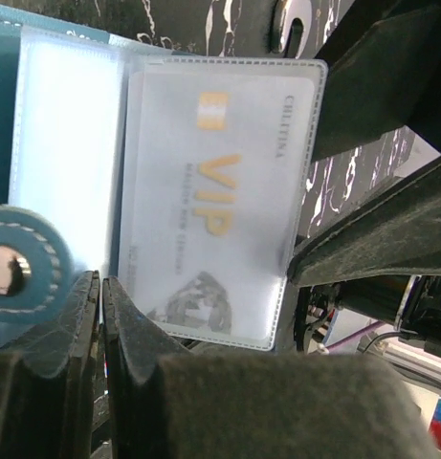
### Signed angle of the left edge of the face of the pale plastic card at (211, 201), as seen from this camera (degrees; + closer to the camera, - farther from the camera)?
-5

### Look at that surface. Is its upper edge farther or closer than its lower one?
Closer.

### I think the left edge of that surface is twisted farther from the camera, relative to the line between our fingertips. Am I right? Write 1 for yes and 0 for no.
1

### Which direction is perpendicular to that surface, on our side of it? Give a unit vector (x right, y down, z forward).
[-0.07, 0.21, -0.98]

